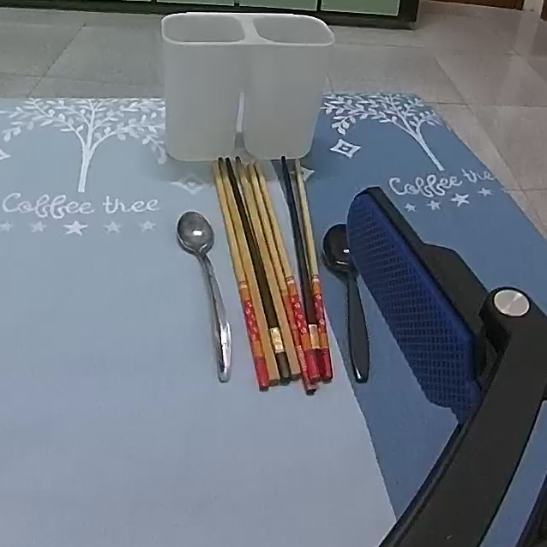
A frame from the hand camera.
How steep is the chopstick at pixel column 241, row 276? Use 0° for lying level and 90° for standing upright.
1 degree

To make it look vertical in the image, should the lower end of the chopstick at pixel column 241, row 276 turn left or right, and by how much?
turn it 12 degrees left

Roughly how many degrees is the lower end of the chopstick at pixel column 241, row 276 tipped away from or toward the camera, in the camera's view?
42 degrees toward the camera

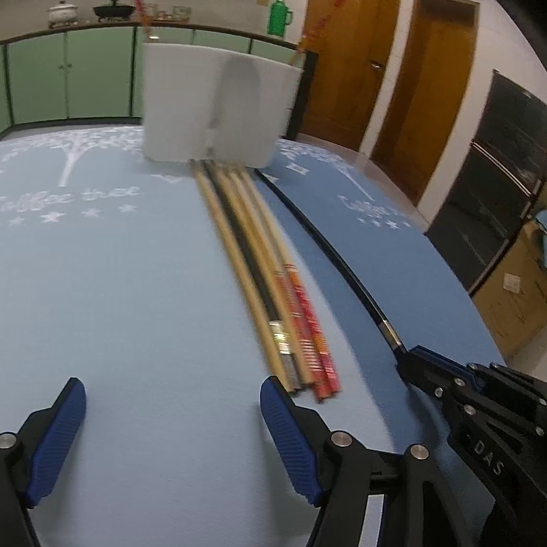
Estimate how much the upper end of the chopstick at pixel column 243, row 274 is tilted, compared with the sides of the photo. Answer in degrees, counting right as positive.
-22

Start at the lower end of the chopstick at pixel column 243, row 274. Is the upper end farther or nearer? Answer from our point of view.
farther

